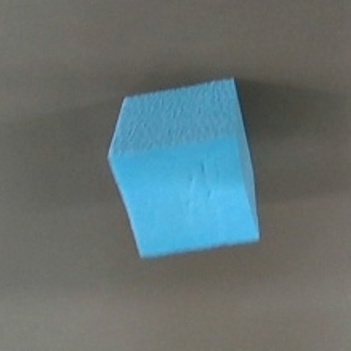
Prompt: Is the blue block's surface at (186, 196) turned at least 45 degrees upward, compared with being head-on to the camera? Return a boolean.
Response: false

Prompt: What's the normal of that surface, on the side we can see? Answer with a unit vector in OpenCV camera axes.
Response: [-0.07, 0.52, -0.85]

